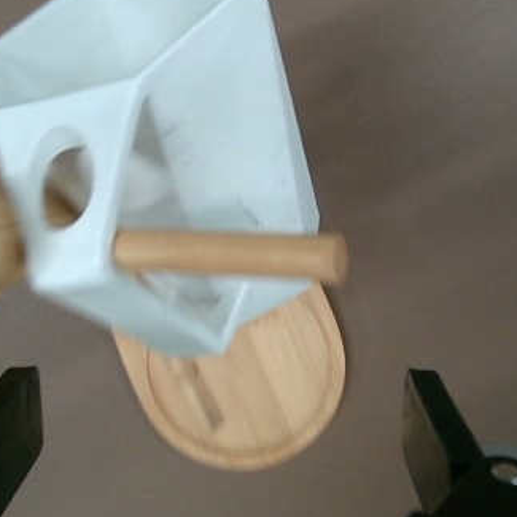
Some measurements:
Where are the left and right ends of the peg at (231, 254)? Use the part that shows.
(113, 248) and (347, 259)
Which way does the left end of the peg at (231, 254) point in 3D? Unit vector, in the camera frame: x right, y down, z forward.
x=-0.91, y=-0.04, z=0.40
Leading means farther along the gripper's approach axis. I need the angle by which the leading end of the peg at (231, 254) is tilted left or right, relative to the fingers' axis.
67 degrees left
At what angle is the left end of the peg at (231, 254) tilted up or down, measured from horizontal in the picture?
3 degrees up
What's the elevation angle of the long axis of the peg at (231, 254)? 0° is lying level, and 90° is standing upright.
22 degrees
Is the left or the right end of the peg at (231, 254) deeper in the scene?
left
